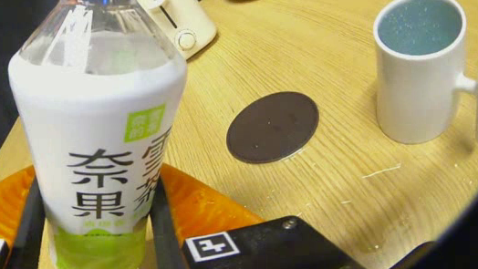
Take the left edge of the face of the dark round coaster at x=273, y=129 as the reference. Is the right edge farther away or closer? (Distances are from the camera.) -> Closer.
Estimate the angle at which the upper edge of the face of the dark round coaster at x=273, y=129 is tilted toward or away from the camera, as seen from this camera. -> 37° away.
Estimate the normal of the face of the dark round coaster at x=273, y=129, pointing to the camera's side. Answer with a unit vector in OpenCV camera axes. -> [-0.34, -0.58, -0.74]
